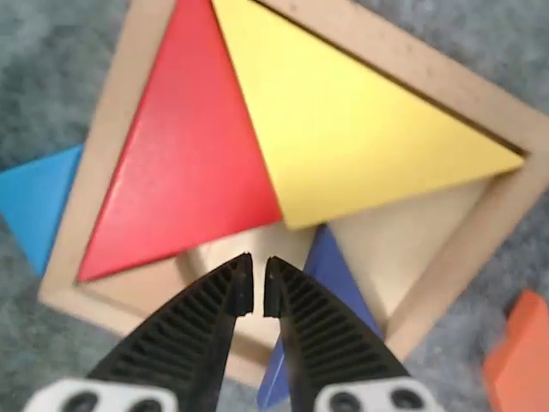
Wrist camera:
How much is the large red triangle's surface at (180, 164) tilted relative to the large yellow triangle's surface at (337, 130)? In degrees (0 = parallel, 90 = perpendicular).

1 deg

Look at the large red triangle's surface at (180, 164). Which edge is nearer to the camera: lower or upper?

Upper

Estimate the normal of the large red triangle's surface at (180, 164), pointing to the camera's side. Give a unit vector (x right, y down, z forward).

(-0.02, 0.36, -0.93)

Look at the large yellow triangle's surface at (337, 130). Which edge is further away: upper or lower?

Lower

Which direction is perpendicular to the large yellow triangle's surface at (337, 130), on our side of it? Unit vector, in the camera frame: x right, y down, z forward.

(-0.03, 0.37, -0.93)

